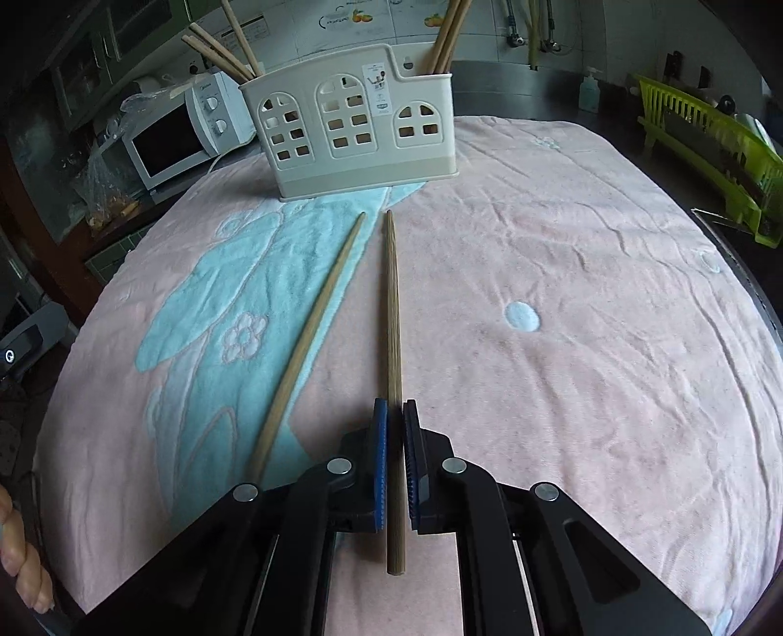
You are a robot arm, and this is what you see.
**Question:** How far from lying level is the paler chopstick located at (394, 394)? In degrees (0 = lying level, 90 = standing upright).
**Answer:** 0°

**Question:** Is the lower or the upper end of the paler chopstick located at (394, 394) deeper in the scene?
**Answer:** Upper

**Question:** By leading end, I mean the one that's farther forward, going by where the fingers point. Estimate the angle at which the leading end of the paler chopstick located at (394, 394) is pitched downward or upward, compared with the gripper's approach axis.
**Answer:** 38° up

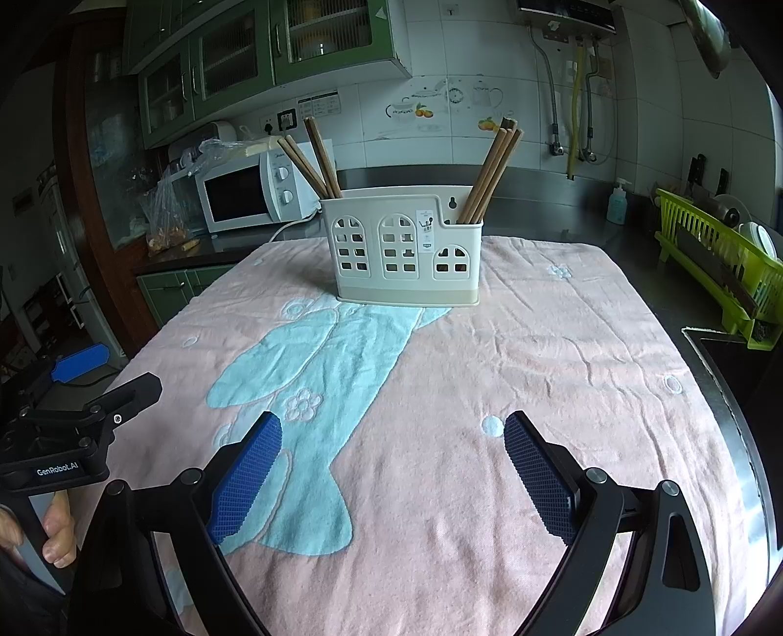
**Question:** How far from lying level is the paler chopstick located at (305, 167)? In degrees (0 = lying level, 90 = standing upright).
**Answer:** 62°

